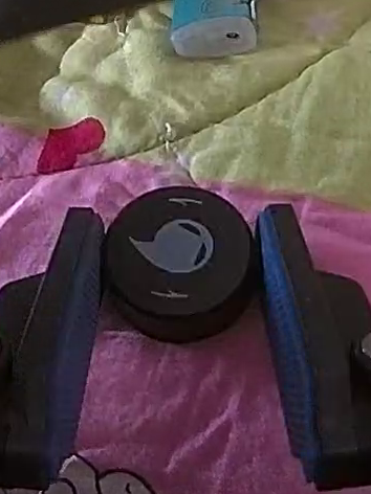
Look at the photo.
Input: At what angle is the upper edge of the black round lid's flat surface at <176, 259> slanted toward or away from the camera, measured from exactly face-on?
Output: away by 23 degrees
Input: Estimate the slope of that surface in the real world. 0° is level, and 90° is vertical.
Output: 5 degrees
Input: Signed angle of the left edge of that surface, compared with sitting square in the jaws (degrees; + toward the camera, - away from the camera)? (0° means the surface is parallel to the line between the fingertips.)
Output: -5
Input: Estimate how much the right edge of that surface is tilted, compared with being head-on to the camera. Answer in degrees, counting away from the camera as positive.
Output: -6
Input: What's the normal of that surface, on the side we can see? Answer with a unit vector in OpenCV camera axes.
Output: [-0.08, -0.41, -0.91]
